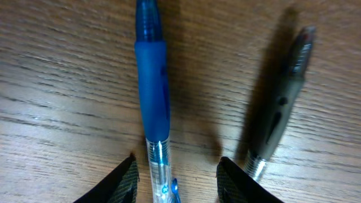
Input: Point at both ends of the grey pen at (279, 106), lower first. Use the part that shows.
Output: (250, 178) and (310, 26)
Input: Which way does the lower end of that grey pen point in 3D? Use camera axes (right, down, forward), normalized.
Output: x=-0.15, y=0.91, z=0.39
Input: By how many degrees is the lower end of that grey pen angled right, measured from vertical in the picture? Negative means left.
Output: -21
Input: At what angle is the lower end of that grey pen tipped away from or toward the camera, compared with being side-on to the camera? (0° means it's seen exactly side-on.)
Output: Away from the camera by 20°.
